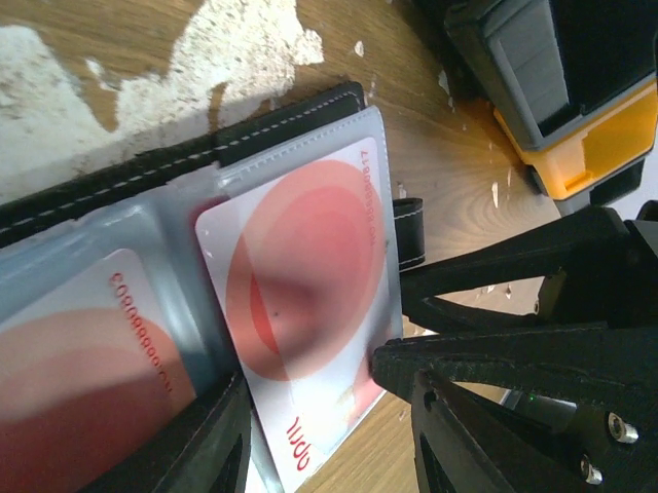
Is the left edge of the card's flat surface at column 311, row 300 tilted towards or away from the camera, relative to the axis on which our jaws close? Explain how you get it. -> Normal (right, down, forward): x=0.74, y=0.20, z=-0.64
Line between the fingertips: x=1.00, y=-0.01, z=0.00
Result: Towards the camera
